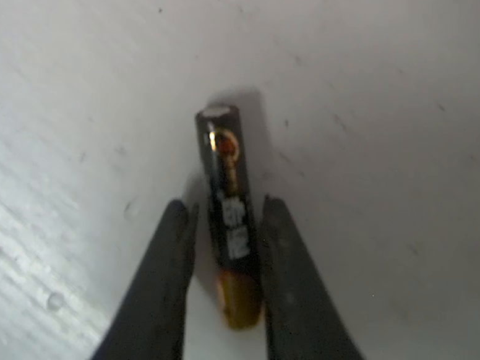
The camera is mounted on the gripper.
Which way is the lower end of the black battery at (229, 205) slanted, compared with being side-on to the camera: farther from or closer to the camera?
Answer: farther
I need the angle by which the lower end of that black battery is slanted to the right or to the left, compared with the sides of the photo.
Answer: 7 deg right
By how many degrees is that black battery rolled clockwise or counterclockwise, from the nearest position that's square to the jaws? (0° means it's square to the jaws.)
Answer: 9 deg CCW
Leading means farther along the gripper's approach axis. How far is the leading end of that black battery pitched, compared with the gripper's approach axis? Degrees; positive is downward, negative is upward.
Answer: -64
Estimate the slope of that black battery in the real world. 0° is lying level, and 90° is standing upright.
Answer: 1 deg
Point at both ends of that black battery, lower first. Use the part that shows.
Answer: (245, 329) and (216, 104)
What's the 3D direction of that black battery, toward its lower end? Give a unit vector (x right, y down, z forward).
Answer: (0.13, 0.90, 0.42)
